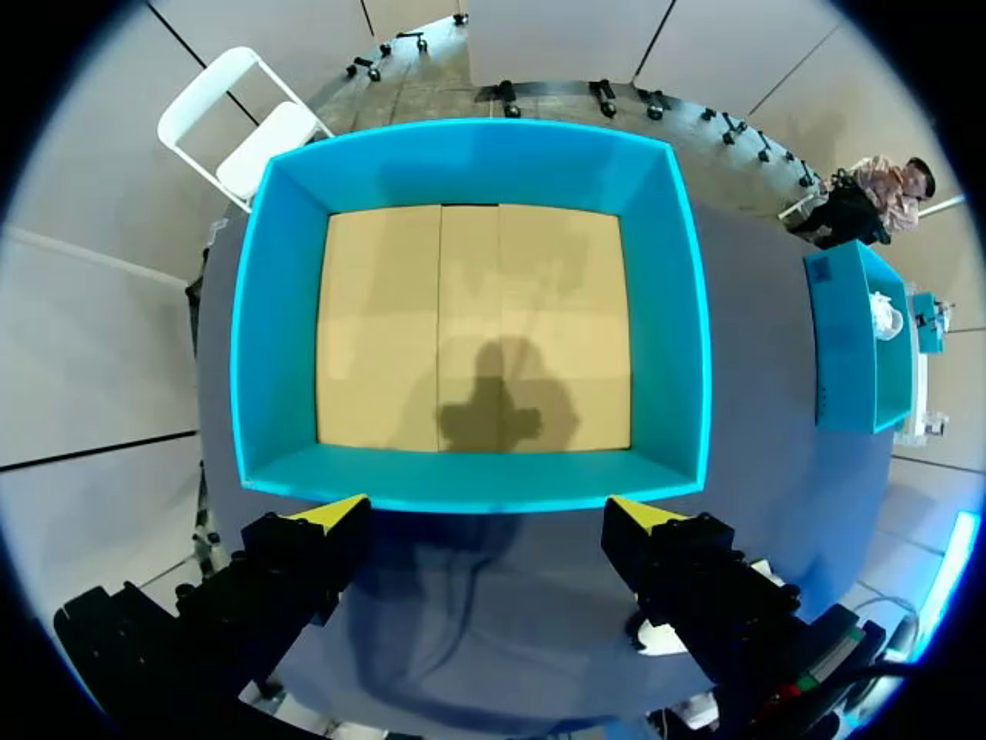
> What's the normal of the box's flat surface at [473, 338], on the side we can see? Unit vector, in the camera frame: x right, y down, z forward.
[0.02, -0.03, -1.00]
